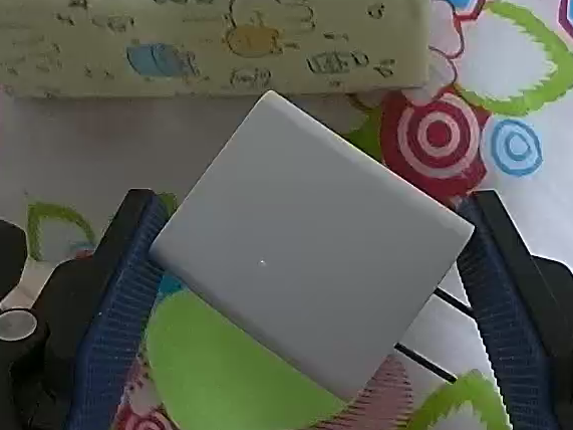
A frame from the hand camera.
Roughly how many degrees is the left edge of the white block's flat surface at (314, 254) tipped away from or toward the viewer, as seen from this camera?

Away by 3 deg.

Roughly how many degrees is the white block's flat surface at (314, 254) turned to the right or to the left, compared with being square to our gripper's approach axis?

Left by 4 deg.

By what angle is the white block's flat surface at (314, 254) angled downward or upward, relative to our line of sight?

0 deg.

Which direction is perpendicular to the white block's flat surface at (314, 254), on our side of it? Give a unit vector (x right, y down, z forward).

(-0.09, -0.06, -0.99)

